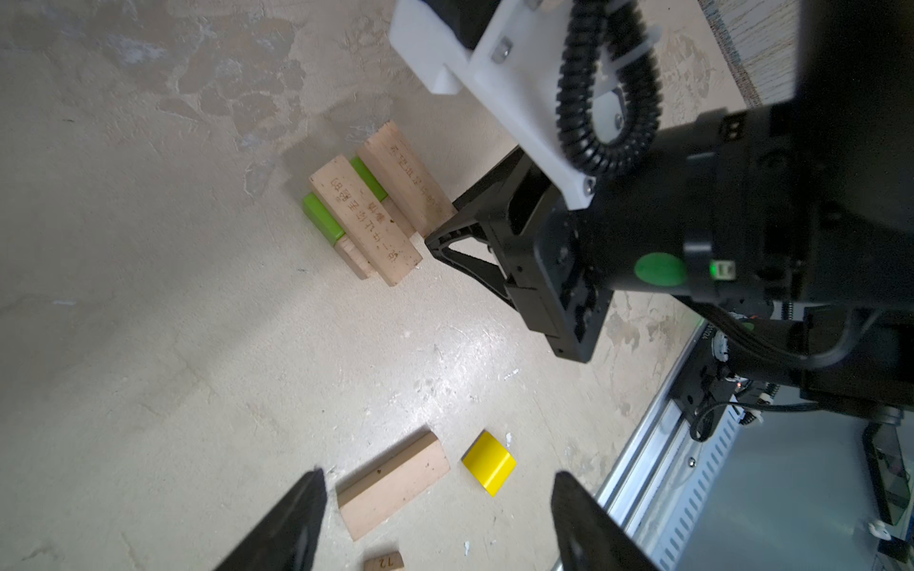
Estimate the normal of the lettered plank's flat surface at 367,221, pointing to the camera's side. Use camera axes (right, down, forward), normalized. x=0.42, y=-0.03, z=-0.91
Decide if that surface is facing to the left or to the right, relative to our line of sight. Right.
